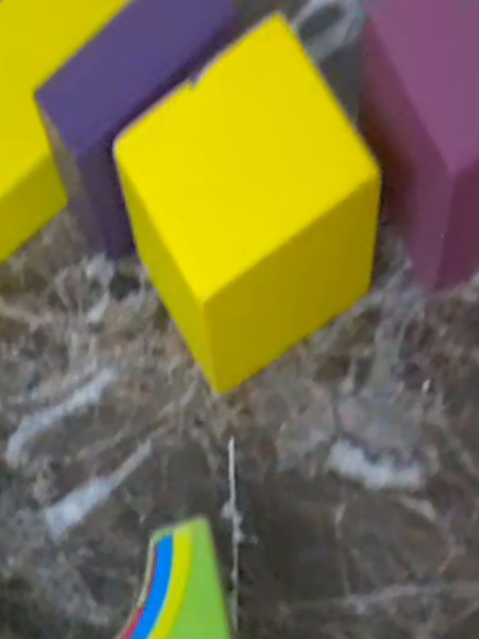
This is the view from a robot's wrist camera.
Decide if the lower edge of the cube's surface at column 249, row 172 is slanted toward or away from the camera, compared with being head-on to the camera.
Toward.
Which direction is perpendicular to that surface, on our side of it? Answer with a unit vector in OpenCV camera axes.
[-0.11, -0.47, -0.88]
